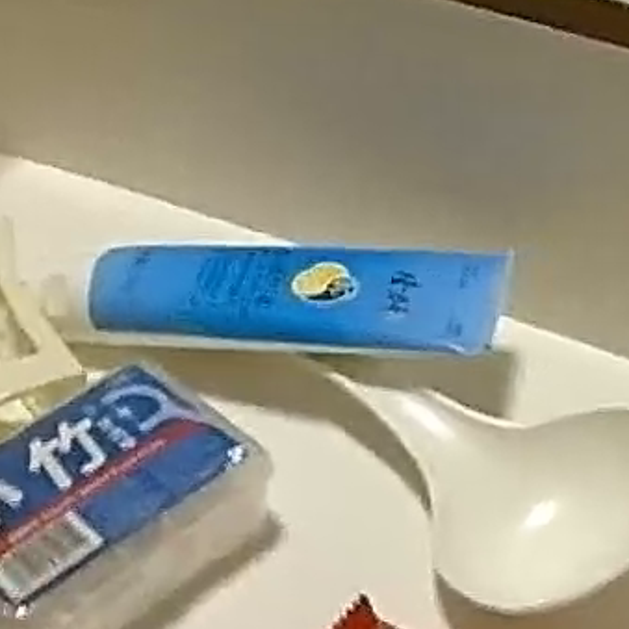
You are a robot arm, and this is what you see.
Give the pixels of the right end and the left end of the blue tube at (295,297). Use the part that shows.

(506,308) and (84,289)

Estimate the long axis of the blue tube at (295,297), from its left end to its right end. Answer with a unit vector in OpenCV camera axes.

(0.98, 0.05, -0.17)

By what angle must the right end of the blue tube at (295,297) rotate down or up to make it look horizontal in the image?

turn it up by 3°

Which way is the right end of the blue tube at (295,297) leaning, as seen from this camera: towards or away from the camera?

towards

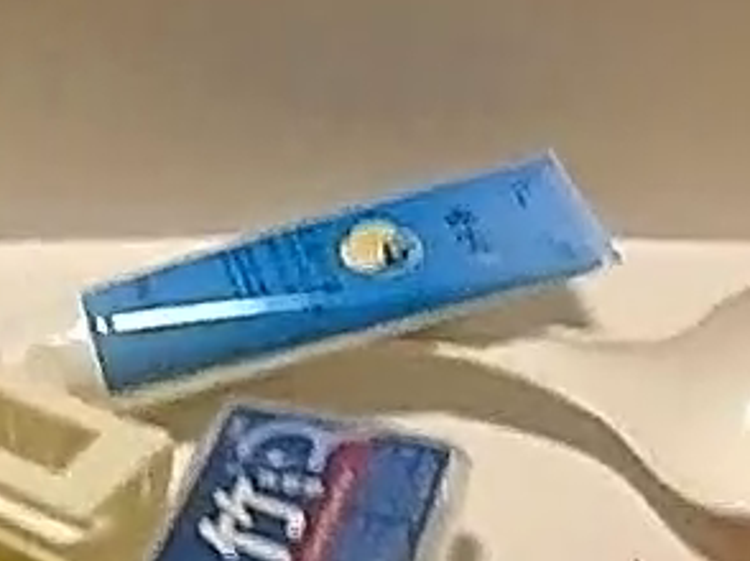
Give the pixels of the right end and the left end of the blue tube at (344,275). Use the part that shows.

(599,198) and (90,358)

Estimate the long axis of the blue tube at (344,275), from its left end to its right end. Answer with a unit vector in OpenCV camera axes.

(0.91, -0.29, 0.28)

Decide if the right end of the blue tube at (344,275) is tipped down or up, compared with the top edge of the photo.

up

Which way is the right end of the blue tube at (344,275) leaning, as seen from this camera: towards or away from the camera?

away

